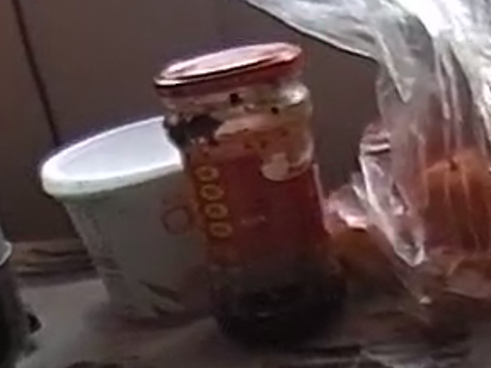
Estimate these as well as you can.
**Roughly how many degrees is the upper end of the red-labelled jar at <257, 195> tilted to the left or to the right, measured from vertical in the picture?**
Left by 12°.

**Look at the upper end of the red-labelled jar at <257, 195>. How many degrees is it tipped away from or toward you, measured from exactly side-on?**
Toward by 17°.

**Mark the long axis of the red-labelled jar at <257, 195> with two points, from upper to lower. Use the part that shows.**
<225, 49> and <289, 343>

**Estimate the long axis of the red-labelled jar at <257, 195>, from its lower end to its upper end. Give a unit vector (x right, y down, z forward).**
(-0.21, -0.94, -0.27)

